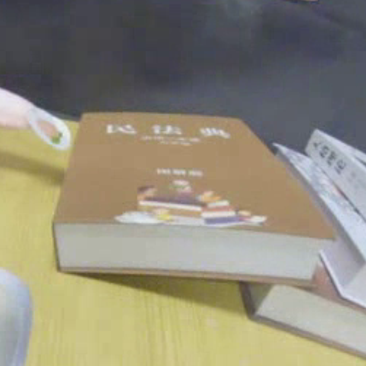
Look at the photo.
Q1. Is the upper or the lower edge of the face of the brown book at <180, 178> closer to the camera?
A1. The lower edge.

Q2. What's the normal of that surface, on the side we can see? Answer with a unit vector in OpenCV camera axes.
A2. (0.07, -0.91, -0.41)

